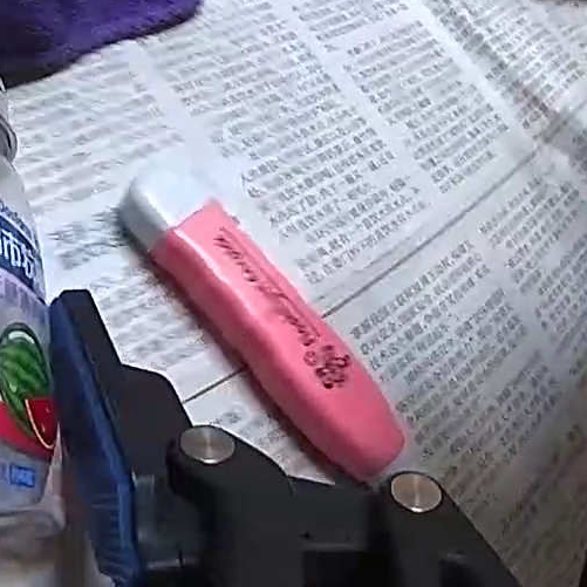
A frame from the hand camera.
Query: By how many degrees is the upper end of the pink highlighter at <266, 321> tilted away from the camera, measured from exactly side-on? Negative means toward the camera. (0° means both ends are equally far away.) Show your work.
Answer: Ends: upper <134, 177>; lower <391, 467>
Axis, lower to upper (right, down, forward): [-0.69, -0.73, 0.00]
Result: 0
